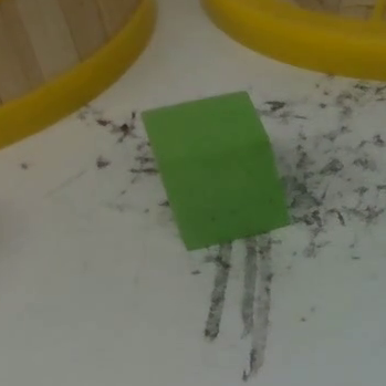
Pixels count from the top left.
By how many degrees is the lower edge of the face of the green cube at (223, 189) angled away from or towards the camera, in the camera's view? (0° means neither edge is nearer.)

away from the camera by 30°

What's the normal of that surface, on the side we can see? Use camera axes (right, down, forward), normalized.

x=0.12, y=0.50, z=-0.86

